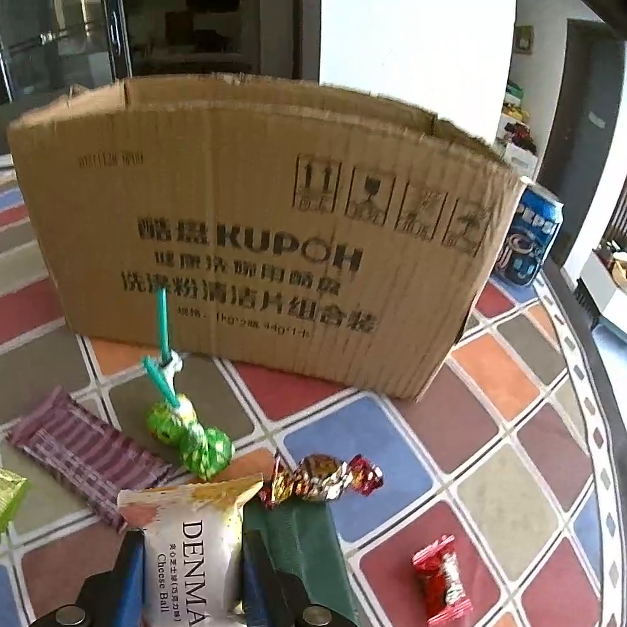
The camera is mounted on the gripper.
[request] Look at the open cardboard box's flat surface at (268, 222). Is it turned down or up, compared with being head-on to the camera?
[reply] Down.
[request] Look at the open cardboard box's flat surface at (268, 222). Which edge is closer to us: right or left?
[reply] Right.
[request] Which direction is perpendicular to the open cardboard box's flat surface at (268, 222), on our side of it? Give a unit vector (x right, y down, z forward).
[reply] [-0.10, 0.64, -0.77]
